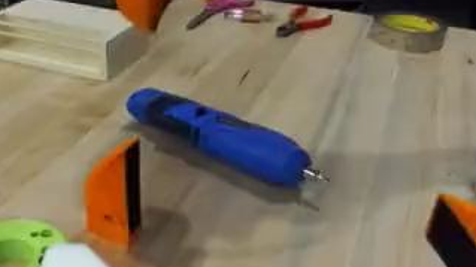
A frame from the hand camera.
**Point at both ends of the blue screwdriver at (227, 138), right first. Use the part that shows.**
(326, 182) and (130, 94)

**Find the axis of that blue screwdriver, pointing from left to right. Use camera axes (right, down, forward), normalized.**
[0.79, 0.35, -0.50]

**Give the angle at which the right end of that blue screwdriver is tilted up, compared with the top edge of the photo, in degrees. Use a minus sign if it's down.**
-24

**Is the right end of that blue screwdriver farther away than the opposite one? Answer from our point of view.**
no

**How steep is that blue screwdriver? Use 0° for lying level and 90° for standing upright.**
0°

